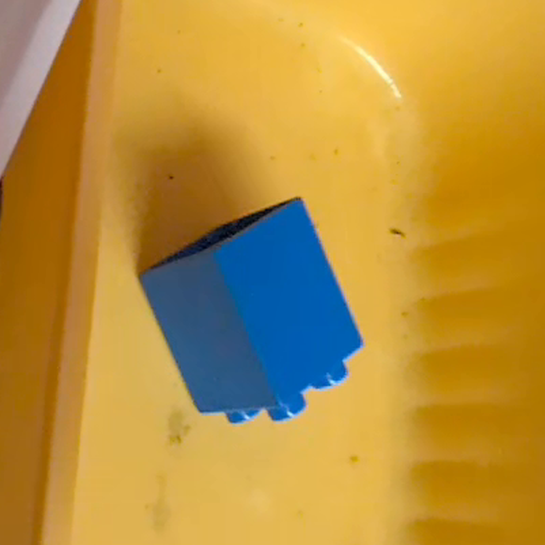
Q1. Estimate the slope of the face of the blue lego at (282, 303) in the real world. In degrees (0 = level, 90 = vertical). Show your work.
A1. Normal (right, down, forward): (0.63, -0.15, -0.76)
Up: (0.66, -0.14, -0.73)
Result: 2°

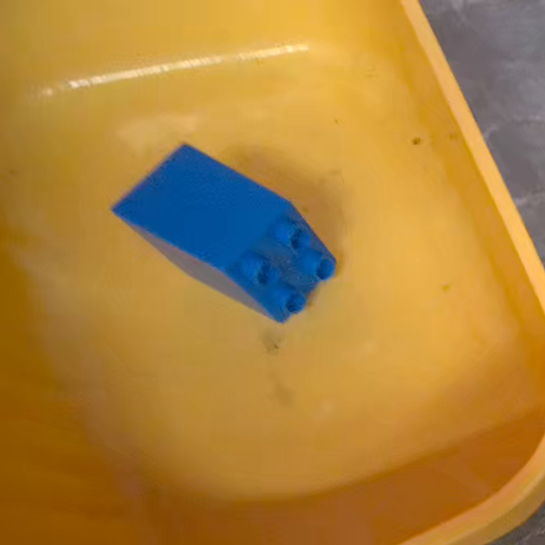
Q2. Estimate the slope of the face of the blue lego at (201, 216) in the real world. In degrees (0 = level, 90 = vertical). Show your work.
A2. Normal (right, down, forward): (-0.43, -0.49, -0.76)
Up: (-0.41, -0.50, -0.76)
Result: 2°

